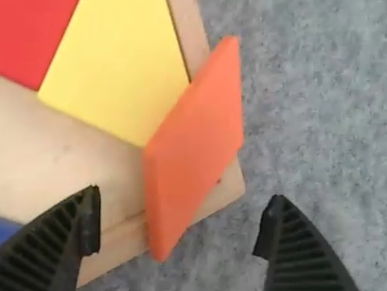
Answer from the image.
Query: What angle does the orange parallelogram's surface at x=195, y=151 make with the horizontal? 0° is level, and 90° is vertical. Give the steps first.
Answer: Normal (right, down, forward): [0.68, 0.20, -0.71]
Up: [0.56, 0.16, -0.81]
Result: 9°
